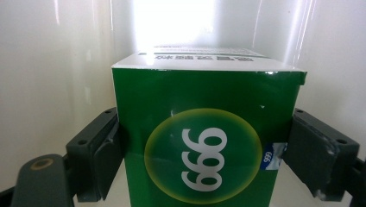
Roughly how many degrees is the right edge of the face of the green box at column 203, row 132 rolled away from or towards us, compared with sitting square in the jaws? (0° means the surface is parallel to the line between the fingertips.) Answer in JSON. {"direction": "none", "degrees": 0}
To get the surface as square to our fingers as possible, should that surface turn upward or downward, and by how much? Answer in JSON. {"turn": "up", "degrees": 1}
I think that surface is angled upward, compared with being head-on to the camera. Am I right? no
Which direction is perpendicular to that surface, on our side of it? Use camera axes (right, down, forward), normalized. (0.00, 0.31, -0.95)
